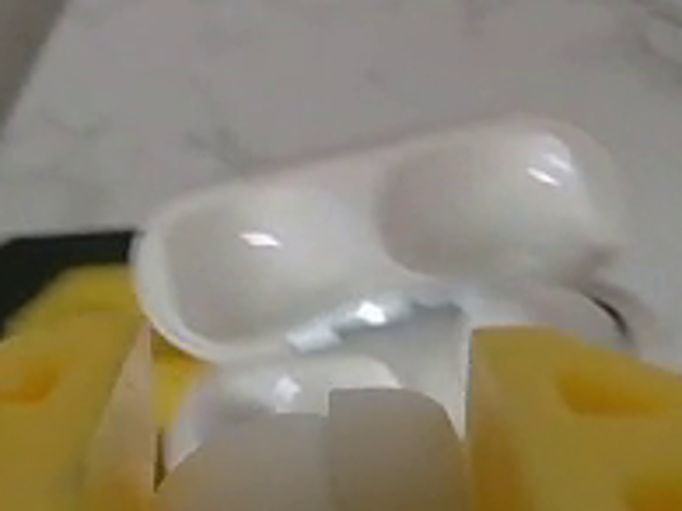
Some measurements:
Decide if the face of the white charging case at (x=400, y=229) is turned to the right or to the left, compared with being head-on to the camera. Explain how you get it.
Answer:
Normal (right, down, forward): [-0.24, 0.26, -0.94]
Result: Left
